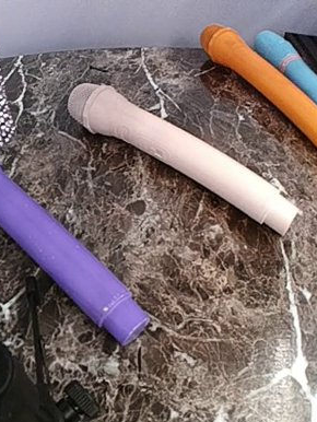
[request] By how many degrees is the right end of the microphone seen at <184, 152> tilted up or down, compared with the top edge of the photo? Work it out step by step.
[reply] Ends: right <290, 224>; left <70, 94>
Result: Down by 31°
